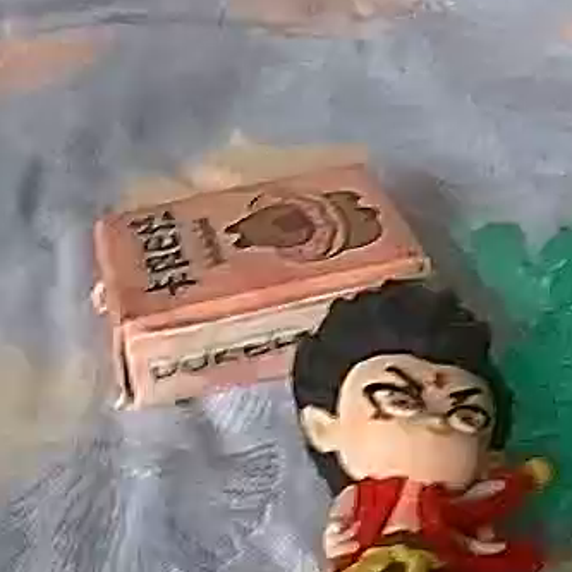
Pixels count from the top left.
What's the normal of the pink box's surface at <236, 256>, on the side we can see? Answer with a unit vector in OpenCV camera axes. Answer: (-0.08, -0.82, -0.57)
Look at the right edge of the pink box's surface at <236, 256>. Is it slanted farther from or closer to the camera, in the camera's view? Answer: Closer to the camera
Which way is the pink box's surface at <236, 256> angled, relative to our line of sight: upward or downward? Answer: Upward
